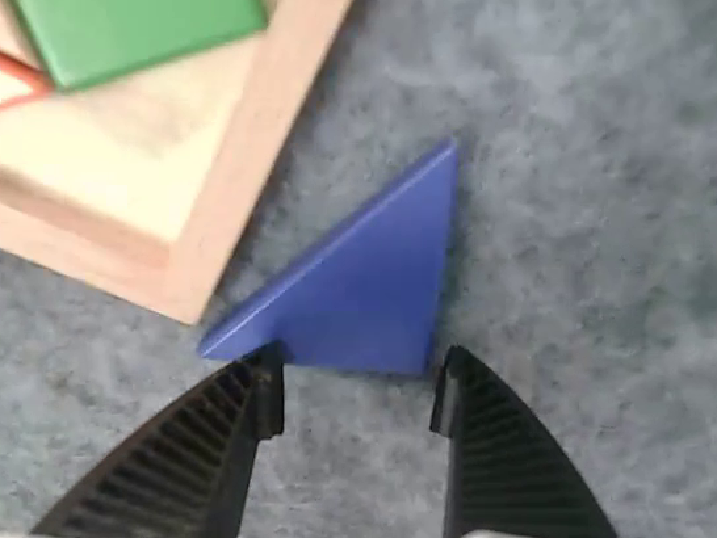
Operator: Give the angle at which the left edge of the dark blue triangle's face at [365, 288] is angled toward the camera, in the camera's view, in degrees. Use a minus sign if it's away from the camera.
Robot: 0
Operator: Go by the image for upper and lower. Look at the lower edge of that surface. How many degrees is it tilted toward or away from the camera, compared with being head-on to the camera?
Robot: Away by 27°
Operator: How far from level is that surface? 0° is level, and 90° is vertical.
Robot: 2°
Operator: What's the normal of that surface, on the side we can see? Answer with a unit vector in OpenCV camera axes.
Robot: x=-0.01, y=0.42, z=-0.91
